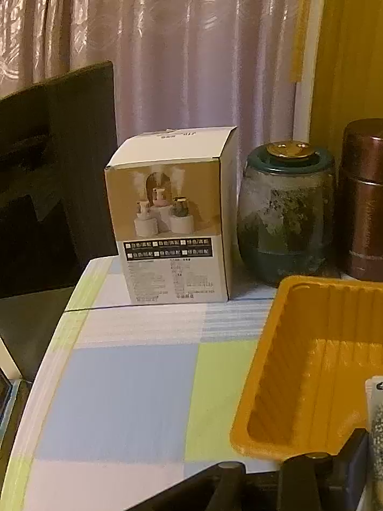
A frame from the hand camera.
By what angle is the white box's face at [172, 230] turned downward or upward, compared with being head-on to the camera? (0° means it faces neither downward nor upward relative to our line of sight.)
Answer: down by 29°
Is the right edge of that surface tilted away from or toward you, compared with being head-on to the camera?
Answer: toward
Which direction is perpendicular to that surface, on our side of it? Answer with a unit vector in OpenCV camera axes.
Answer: x=-0.19, y=0.52, z=-0.83
